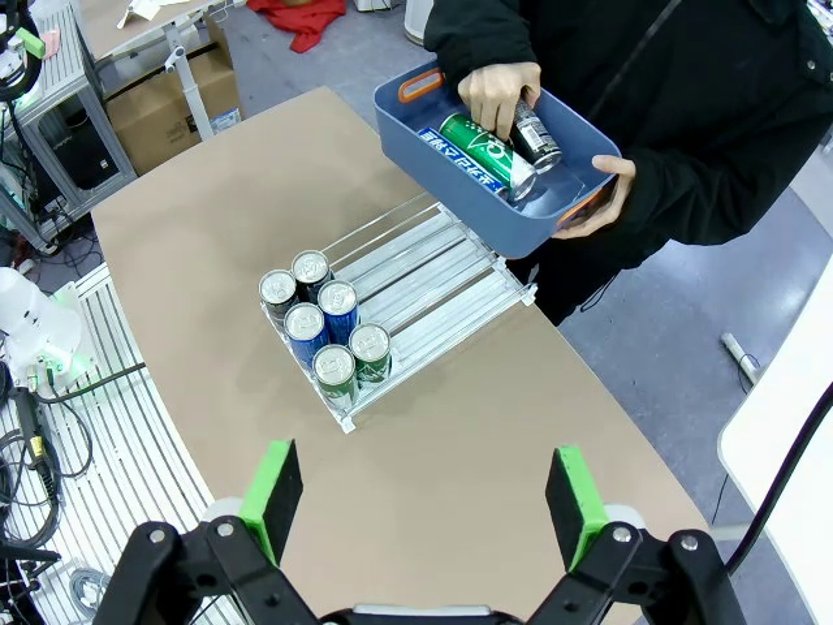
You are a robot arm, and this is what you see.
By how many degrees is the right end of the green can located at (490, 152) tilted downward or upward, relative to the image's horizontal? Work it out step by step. Ends: right (533, 187); left (446, 119)
Result: 38° down
